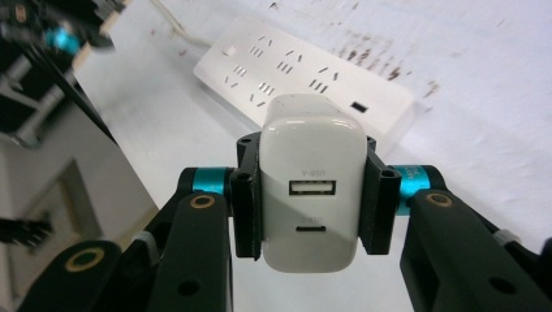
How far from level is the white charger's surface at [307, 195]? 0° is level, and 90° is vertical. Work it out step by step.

Normal (right, down, forward): [0.00, 0.28, -0.96]
Up: [-0.41, -0.36, -0.84]
Result: 45°

